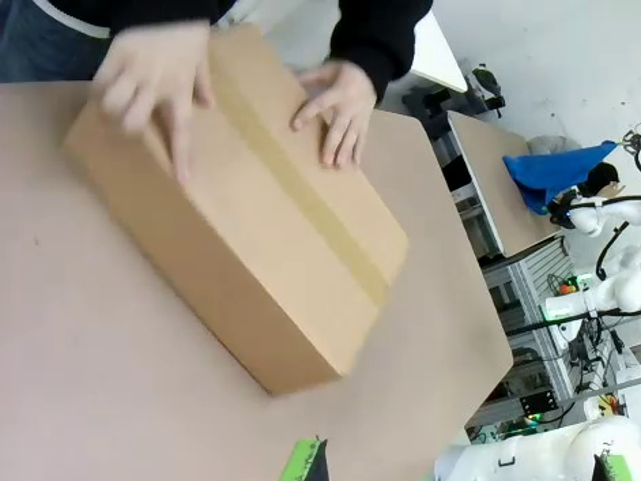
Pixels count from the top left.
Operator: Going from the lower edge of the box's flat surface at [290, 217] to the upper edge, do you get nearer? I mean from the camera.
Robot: Nope
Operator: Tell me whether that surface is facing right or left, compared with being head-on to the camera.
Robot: Right
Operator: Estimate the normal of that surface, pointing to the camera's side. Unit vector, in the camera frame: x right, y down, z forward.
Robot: x=0.68, y=-0.36, z=-0.63
